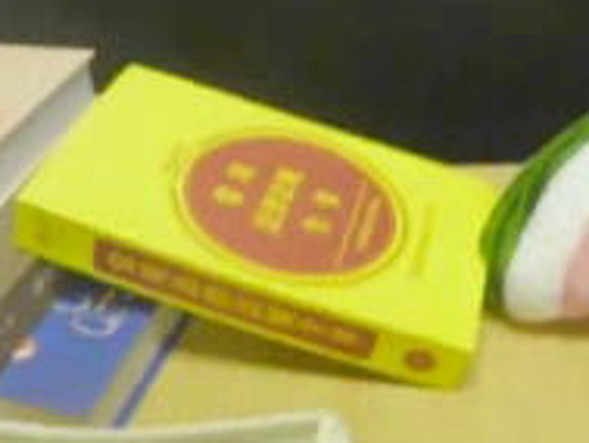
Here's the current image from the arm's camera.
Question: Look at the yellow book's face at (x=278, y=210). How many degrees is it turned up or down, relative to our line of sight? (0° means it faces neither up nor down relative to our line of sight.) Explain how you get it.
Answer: Normal (right, down, forward): x=0.19, y=-0.68, z=-0.71
Result: Up by 44 deg.

